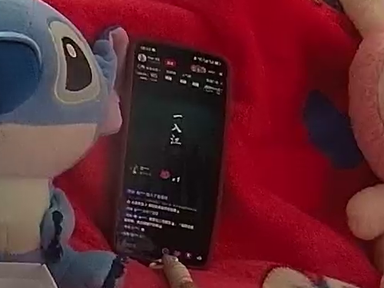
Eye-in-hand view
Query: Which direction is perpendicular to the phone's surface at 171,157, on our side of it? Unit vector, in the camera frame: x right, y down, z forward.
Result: [0.26, -0.08, -0.96]
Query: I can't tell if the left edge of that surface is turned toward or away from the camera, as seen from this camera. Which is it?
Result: toward
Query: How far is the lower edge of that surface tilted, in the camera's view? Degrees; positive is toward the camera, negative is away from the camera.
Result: 4
